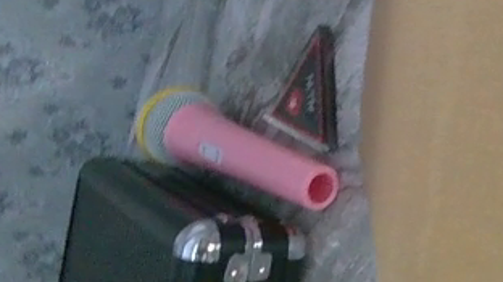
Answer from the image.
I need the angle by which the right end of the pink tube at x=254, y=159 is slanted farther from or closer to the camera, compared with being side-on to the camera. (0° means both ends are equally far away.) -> closer to the camera by 54°
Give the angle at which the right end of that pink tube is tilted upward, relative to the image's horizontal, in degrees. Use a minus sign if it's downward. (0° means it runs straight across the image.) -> -25
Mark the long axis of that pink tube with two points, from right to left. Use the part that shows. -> x=335, y=196 and x=169, y=120
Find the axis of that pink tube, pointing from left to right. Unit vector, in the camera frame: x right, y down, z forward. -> x=0.55, y=0.25, z=-0.80
